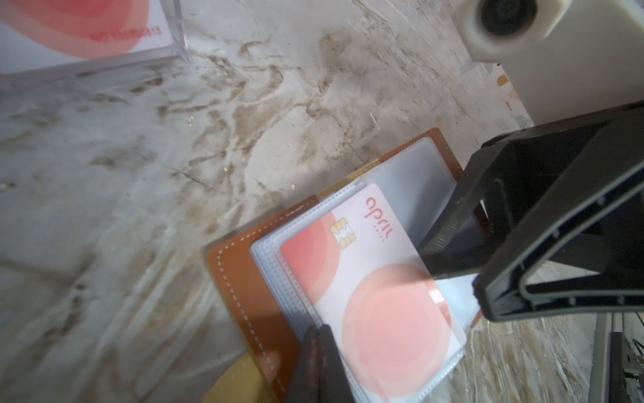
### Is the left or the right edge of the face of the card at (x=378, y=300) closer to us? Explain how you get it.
Normal (right, down, forward): (0.22, -0.22, -0.95)
Result: The left edge

